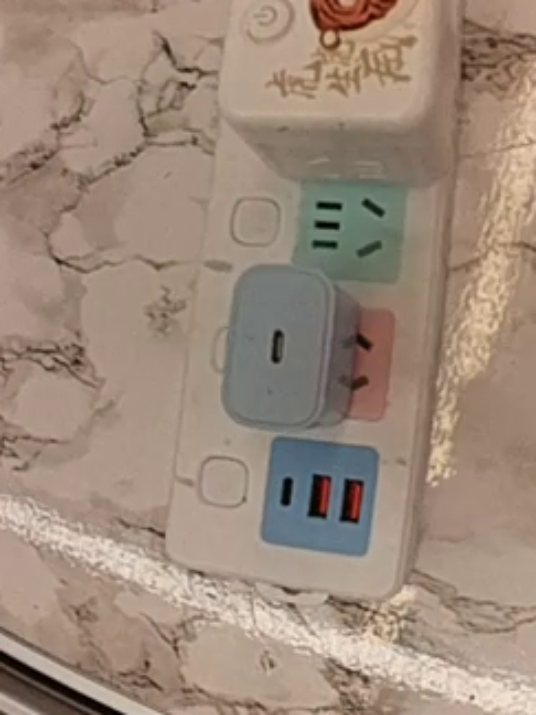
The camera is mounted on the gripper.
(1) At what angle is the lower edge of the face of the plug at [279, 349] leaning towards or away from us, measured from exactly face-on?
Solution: Towards us by 5 degrees.
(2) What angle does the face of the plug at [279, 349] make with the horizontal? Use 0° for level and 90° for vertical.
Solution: 1 degree.
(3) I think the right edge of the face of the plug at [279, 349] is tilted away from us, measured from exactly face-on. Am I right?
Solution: No.
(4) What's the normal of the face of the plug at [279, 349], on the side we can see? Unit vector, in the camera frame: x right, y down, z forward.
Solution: [-0.27, -0.08, -0.96]
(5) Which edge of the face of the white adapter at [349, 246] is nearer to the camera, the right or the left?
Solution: The right edge.
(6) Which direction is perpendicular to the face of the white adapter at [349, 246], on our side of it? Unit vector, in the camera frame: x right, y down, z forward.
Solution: [-0.27, -0.06, -0.96]
